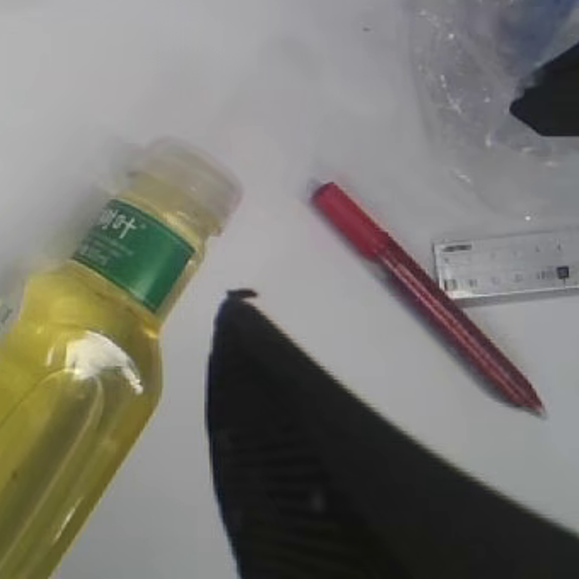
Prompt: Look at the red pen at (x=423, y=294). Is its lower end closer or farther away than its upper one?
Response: farther away

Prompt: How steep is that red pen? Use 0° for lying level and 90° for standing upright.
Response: 0°

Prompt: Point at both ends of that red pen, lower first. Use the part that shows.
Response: (x=539, y=416) and (x=320, y=186)

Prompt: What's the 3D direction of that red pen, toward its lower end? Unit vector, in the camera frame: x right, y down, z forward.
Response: (0.64, 0.69, 0.34)

